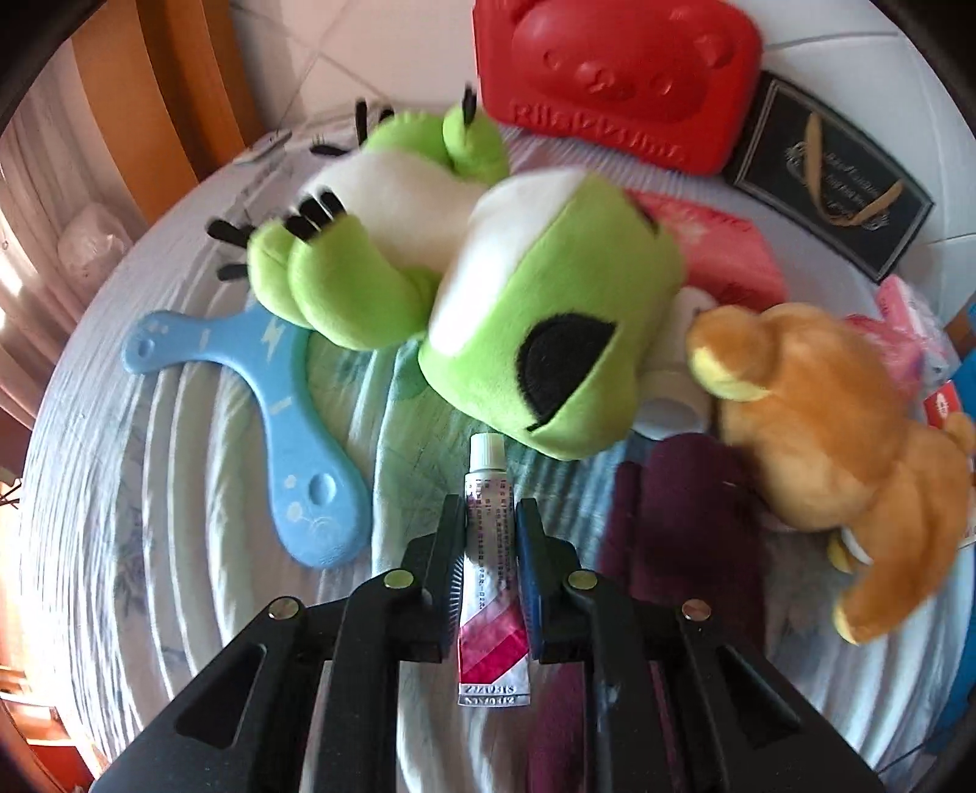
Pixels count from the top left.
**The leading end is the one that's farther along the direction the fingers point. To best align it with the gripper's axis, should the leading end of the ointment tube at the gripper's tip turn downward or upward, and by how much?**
turn it down by 32 deg

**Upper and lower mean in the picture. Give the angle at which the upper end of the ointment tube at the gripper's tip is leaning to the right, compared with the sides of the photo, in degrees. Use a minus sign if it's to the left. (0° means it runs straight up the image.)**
-1

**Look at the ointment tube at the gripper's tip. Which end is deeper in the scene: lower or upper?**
upper

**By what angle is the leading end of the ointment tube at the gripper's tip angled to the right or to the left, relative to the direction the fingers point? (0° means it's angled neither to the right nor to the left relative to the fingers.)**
left by 1 deg

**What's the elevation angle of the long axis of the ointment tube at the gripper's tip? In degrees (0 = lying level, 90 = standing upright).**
15 deg

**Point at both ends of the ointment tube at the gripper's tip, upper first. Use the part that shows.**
(487,433) and (492,708)

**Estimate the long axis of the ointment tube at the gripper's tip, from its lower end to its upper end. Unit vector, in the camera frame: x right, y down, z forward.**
(-0.02, -0.71, 0.70)

